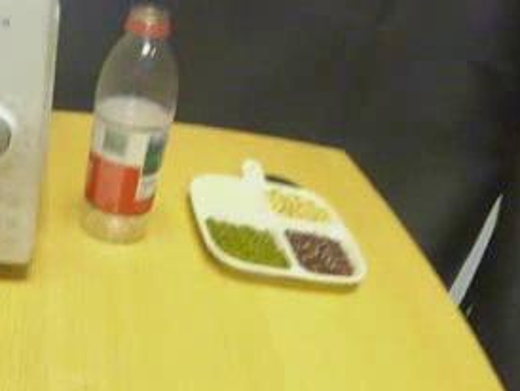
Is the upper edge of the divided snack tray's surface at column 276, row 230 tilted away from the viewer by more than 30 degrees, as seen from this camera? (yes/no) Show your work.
Normal (right, down, forward): (0.27, -0.82, -0.50)
Result: yes
